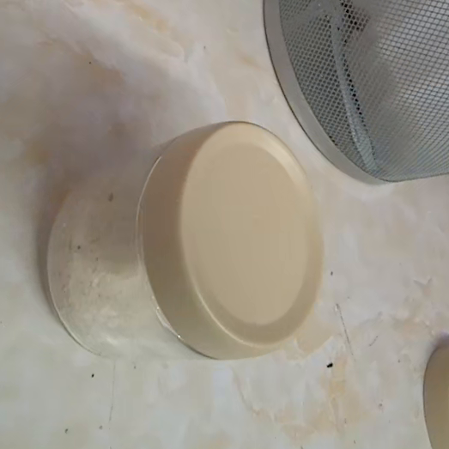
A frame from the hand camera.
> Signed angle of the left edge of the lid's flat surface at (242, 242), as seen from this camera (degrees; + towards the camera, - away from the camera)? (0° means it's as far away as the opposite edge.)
44
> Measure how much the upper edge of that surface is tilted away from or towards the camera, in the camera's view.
6° away
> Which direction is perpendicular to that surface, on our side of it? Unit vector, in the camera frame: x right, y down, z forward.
[0.67, -0.10, -0.74]
